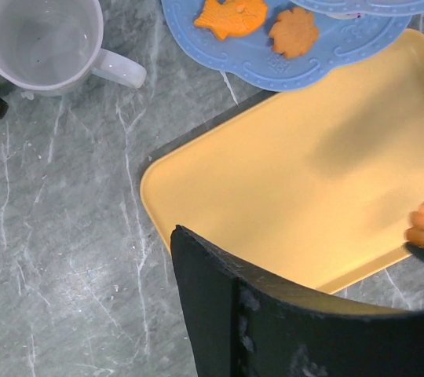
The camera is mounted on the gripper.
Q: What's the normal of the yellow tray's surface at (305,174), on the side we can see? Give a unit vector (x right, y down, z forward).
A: (0.34, 0.19, -0.92)
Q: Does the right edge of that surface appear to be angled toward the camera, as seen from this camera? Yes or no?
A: No
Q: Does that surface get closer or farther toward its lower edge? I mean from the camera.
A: Farther
